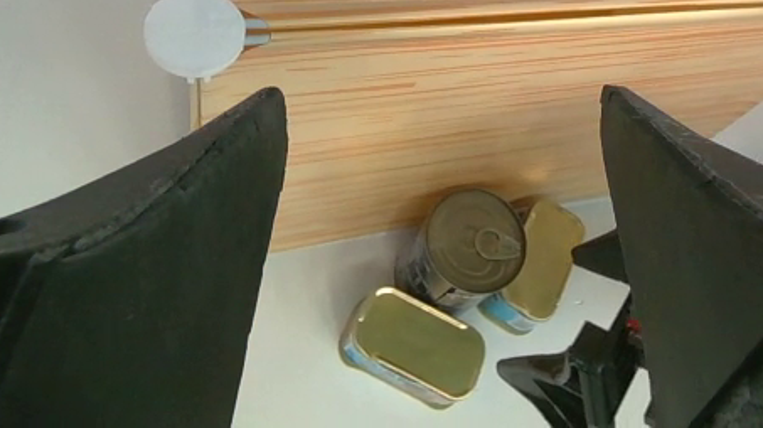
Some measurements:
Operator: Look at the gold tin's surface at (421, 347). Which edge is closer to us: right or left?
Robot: Left.
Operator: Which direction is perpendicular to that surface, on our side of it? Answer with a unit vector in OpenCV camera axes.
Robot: (0.17, -0.29, -0.94)
